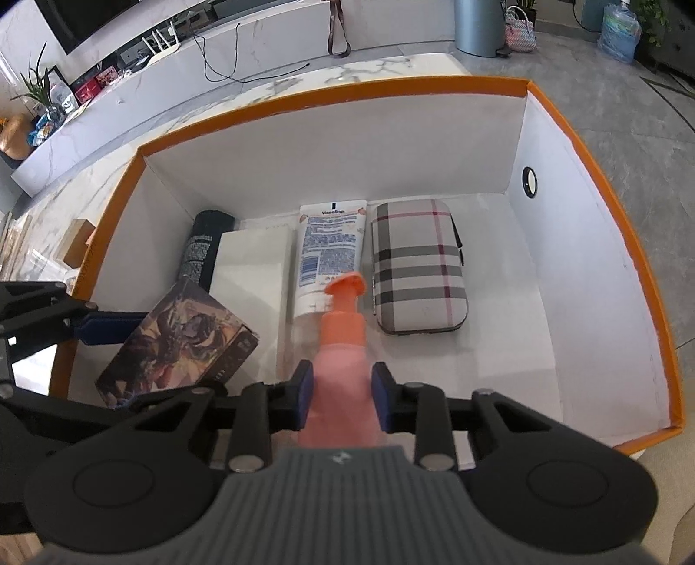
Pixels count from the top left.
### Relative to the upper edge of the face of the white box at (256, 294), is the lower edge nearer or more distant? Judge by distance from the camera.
Nearer.

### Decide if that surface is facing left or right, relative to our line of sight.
Left.

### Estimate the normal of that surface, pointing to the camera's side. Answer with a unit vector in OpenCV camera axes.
x=-0.15, y=-0.48, z=-0.87

